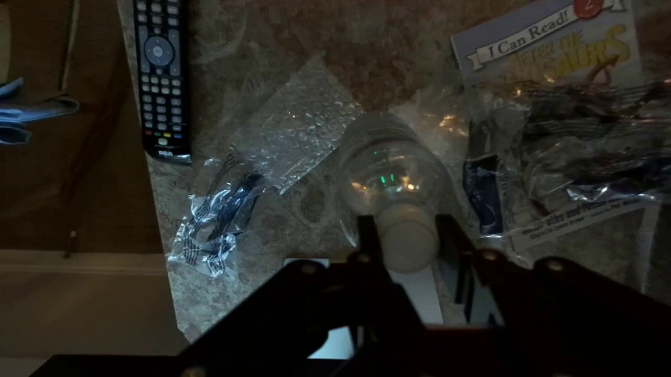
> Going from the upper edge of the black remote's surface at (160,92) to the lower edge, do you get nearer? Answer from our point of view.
no
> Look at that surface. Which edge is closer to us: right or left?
the right edge
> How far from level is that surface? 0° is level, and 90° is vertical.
2°
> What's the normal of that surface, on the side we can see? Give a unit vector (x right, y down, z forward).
[-0.10, 0.37, -0.92]
